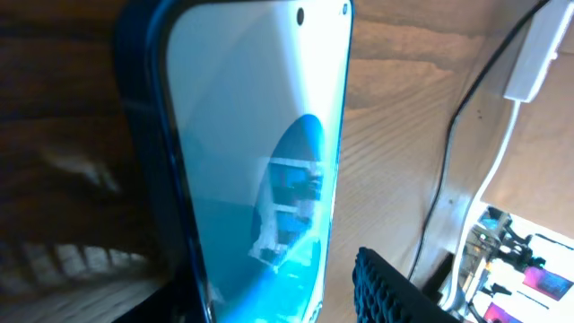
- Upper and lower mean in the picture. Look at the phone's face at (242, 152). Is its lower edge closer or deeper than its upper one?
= Deeper.
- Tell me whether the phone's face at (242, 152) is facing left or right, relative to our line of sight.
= Right.
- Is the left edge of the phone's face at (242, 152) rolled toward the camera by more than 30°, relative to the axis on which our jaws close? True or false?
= True.
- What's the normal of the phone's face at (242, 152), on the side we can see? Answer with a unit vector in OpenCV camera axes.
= [0.75, 0.31, -0.59]
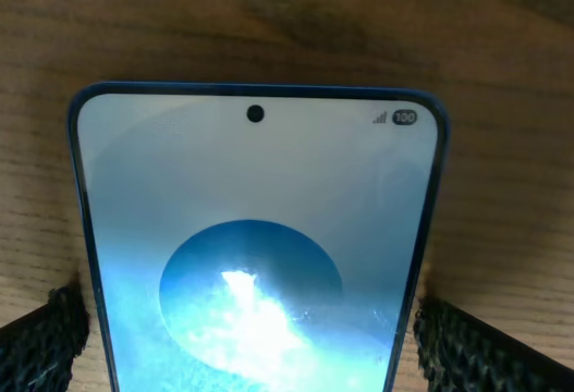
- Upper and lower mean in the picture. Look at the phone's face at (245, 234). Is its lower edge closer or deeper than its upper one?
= Deeper.
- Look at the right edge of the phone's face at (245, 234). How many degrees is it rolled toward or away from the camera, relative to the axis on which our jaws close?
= 0°.
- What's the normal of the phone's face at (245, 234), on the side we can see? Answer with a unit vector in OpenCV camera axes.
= [0.09, 0.33, -0.94]
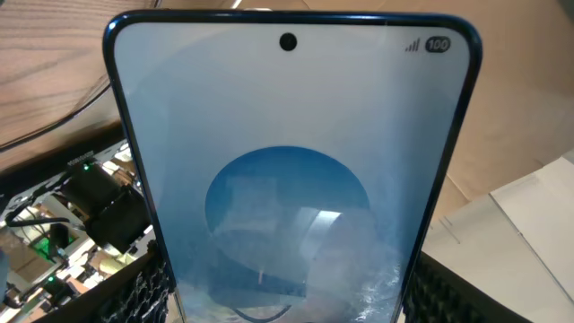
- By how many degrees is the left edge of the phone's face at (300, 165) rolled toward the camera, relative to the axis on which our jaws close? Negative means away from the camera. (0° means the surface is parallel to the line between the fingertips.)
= -4
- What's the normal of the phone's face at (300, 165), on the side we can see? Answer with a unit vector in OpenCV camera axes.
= [-0.08, 0.49, -0.87]
